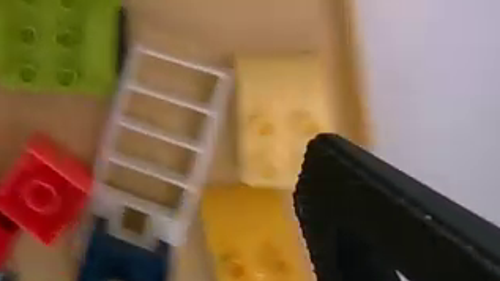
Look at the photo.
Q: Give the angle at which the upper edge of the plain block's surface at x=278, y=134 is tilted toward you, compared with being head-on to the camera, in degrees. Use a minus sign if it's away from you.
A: 18
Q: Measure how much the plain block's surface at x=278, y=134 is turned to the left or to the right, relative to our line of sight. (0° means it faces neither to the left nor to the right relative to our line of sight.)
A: right by 8°
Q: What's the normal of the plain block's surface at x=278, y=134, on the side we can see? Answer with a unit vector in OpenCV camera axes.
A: x=0.09, y=0.32, z=-0.94
